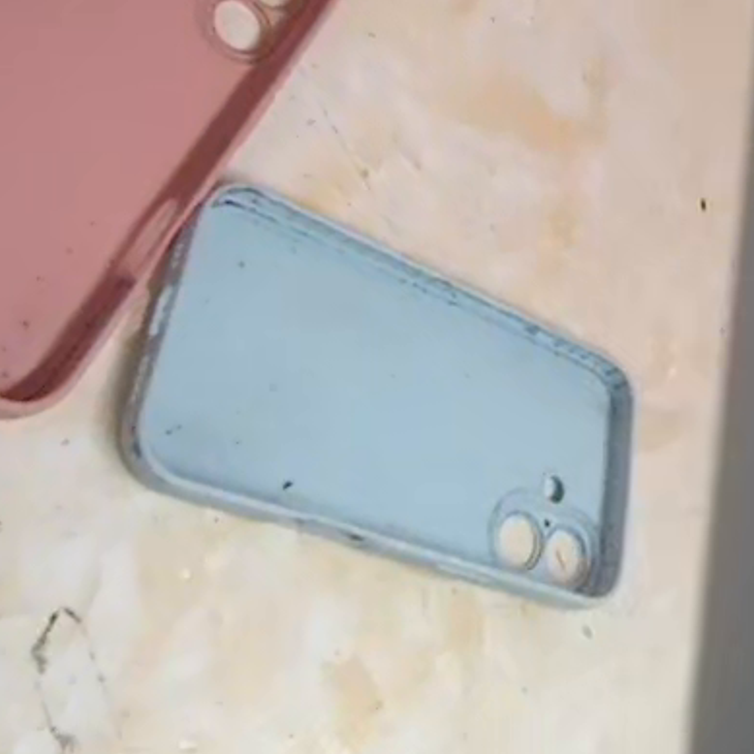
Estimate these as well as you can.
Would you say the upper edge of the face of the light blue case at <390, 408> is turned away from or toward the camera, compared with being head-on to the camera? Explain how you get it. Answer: Normal (right, down, forward): (0.57, -0.20, -0.80)
Result: away
